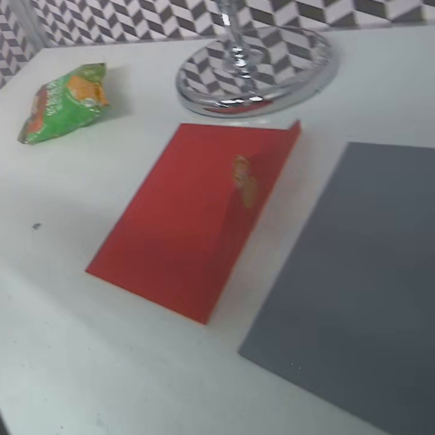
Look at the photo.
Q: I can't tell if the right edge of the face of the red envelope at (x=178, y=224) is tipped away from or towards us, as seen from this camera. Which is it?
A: Towards us.
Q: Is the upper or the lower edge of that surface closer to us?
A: The lower edge.
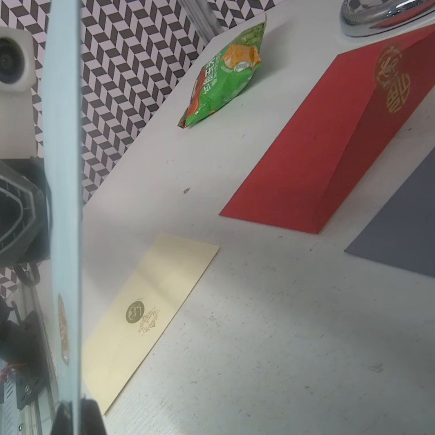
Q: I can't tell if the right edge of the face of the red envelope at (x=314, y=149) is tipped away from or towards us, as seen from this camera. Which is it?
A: Towards us.
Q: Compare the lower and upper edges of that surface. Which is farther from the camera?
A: The upper edge.
